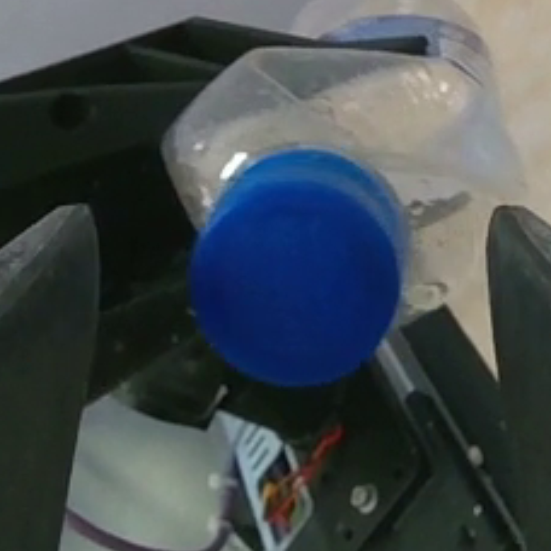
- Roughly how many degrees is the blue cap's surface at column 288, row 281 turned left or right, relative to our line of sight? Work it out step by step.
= Normal (right, down, forward): x=-0.23, y=0.29, z=-0.93
Result: 13 degrees left
